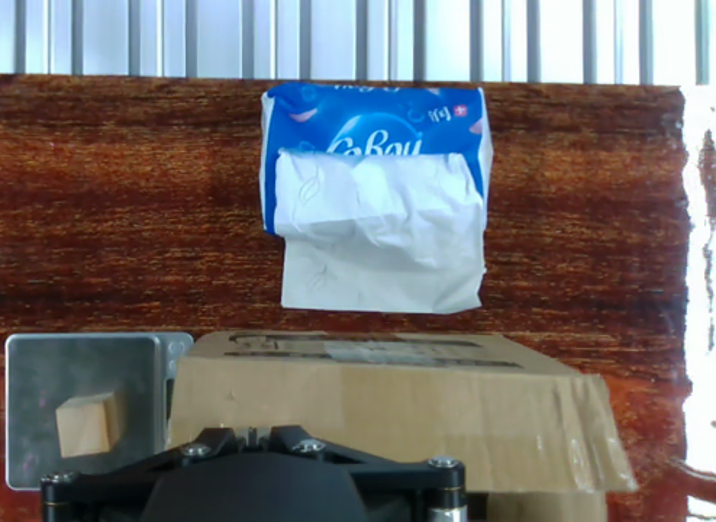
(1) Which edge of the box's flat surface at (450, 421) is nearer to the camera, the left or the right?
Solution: The left edge.
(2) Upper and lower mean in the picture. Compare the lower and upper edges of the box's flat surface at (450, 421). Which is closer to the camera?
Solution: The lower edge.
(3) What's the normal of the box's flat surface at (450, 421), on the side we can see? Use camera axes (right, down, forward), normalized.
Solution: (0.12, -0.54, -0.83)
